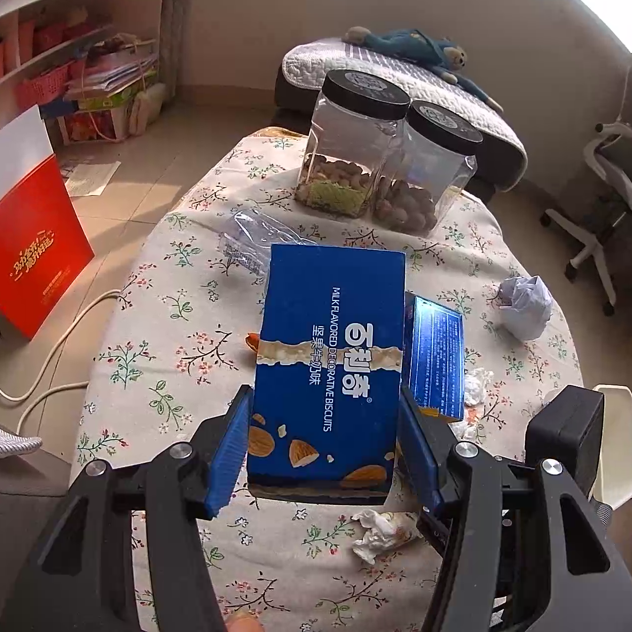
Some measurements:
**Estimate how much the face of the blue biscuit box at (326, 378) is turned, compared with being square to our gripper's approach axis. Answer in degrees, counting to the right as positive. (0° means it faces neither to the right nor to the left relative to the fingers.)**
-1

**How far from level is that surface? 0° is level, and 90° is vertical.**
22°

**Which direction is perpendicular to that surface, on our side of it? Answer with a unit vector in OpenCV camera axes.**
x=-0.03, y=-0.21, z=-0.98

